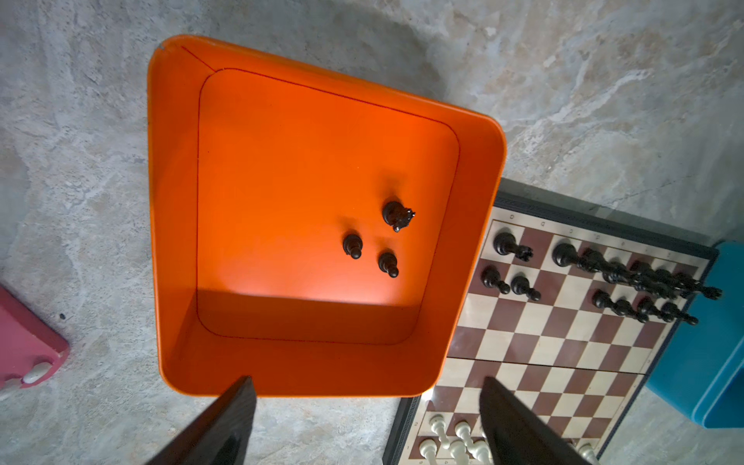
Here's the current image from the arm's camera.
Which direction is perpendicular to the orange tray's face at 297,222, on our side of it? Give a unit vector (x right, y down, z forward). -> (0.19, 0.28, -0.94)
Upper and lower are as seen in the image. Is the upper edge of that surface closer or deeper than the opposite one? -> closer
